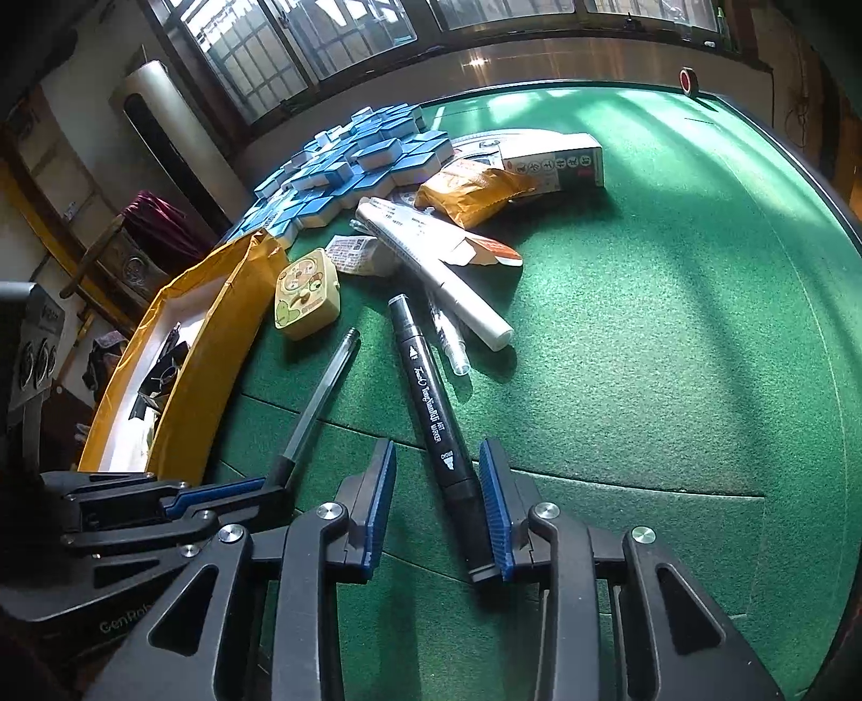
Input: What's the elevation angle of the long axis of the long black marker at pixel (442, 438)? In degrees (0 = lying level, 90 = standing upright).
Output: 4°
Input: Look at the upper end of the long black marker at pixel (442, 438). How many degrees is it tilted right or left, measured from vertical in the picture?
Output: 18° left
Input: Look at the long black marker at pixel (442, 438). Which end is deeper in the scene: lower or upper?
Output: the upper end
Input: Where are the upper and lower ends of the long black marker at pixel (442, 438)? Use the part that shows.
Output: (398, 295) and (488, 578)
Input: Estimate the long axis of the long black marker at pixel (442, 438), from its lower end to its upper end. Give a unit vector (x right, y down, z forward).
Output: [-0.26, -0.76, 0.60]
